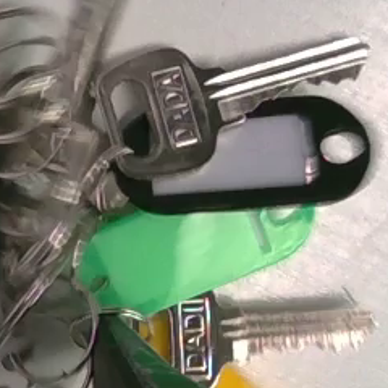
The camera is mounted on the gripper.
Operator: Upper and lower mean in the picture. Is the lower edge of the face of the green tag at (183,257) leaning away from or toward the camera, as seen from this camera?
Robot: Away
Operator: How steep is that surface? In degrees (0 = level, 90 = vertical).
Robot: 3°
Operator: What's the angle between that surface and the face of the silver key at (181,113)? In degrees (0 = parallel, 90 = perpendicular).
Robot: 17°
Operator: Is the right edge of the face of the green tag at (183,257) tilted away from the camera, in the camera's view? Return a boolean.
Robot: True
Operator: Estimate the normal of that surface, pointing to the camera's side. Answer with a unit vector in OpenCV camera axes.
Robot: x=0.30, y=0.25, z=-0.92
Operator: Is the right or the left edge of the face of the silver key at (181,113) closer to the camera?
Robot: Left
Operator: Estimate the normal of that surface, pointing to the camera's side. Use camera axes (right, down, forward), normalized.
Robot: x=0.27, y=-0.03, z=-0.96
